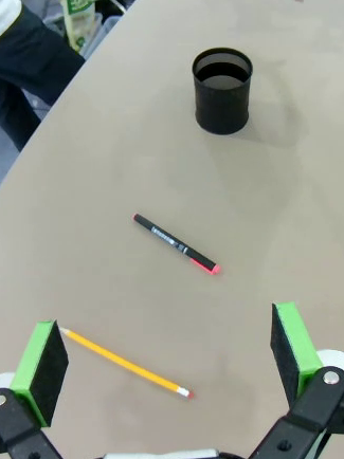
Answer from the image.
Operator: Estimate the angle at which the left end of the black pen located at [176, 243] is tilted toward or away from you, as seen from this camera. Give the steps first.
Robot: Ends: left [134, 214]; right [218, 271]
Axis, right to left (right, down, forward): [-0.79, -0.53, 0.30]
Result: away by 16 degrees
